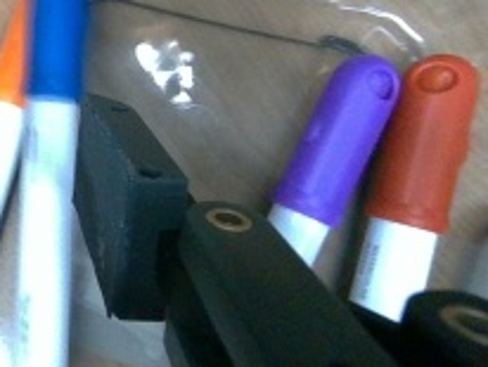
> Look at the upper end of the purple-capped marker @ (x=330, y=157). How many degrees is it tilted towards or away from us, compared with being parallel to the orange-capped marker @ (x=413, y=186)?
away by 2 degrees
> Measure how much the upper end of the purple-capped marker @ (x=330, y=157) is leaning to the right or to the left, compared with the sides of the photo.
right by 25 degrees
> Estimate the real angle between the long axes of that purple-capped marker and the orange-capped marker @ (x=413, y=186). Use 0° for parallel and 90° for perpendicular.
10 degrees
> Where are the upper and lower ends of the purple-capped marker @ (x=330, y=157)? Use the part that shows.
(x=377, y=56) and (x=286, y=253)
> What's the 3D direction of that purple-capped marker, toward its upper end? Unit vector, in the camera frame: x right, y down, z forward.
x=0.40, y=-0.92, z=0.05
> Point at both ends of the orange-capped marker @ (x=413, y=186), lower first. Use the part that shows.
(x=383, y=315) and (x=443, y=54)
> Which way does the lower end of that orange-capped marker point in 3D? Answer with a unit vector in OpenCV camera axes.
x=-0.24, y=0.97, z=-0.04
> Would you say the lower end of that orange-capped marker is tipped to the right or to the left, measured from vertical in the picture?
left
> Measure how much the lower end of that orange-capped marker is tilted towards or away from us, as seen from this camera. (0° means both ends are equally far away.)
towards by 6 degrees
